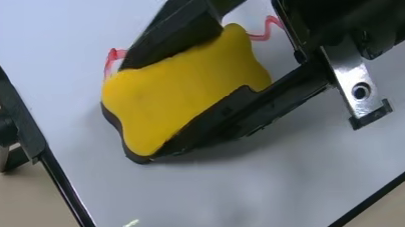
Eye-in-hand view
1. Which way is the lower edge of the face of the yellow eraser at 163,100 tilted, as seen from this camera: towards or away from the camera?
Towards
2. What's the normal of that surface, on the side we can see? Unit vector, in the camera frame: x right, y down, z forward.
x=0.18, y=-0.31, z=-0.93
